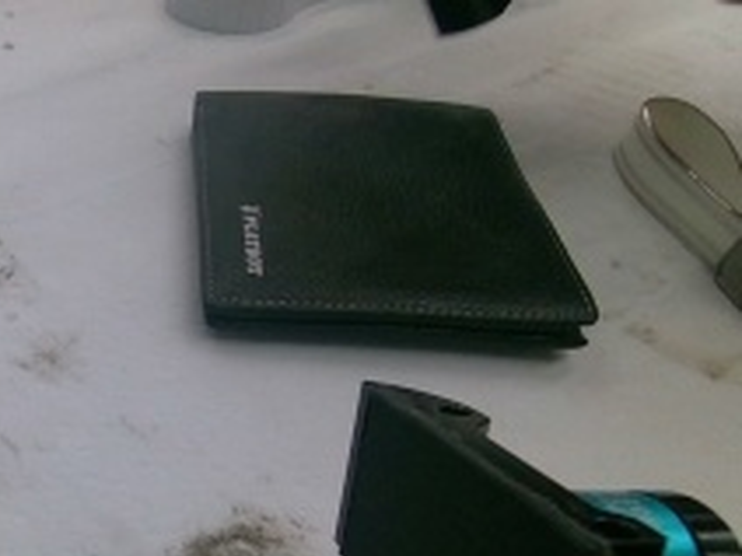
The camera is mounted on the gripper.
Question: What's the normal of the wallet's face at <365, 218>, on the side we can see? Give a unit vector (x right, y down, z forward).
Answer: x=0.25, y=-0.76, z=-0.60

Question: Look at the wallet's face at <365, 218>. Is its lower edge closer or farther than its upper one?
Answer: closer

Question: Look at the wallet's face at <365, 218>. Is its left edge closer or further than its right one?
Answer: closer

